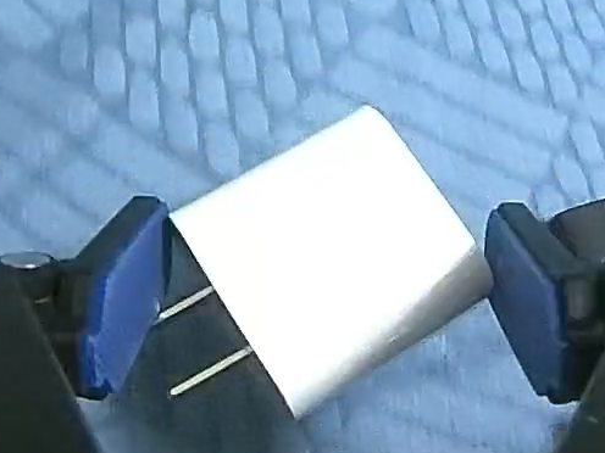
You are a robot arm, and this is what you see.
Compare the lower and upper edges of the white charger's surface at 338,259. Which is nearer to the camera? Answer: lower
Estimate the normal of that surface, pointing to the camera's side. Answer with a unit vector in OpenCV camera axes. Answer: (0.05, -0.32, -0.95)
